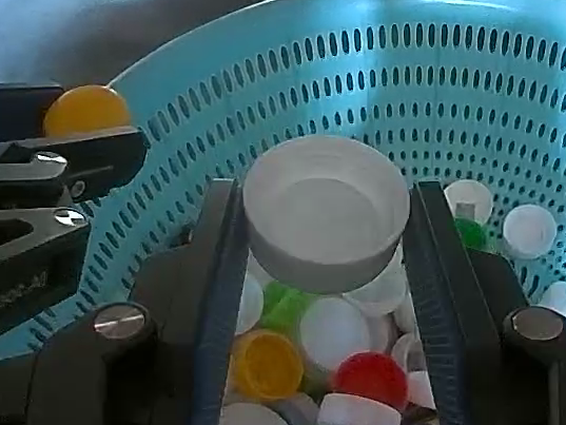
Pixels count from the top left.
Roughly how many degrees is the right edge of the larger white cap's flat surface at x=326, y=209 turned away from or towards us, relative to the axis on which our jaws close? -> 0°
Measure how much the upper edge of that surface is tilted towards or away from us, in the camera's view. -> Away by 29°
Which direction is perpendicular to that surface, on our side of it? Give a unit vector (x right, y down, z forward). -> [-0.04, -0.47, -0.88]
